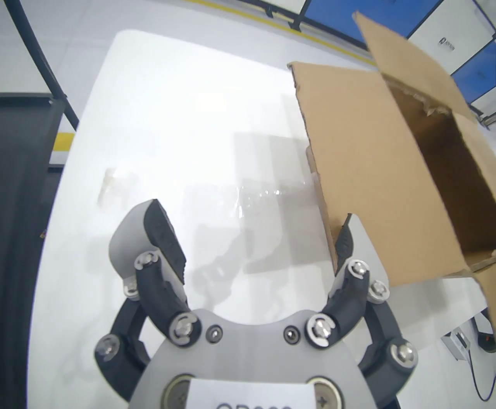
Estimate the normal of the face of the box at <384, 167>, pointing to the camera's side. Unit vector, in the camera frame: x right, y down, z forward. [0.12, -0.29, -0.95]
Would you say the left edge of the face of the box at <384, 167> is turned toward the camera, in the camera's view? yes
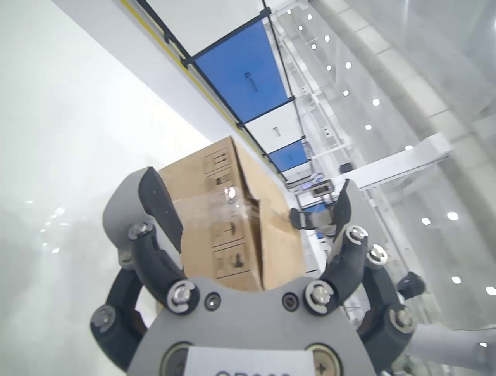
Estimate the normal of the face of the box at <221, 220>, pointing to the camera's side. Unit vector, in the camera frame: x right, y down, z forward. [-0.38, -0.28, -0.88]
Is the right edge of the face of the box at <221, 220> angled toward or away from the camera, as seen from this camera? toward the camera
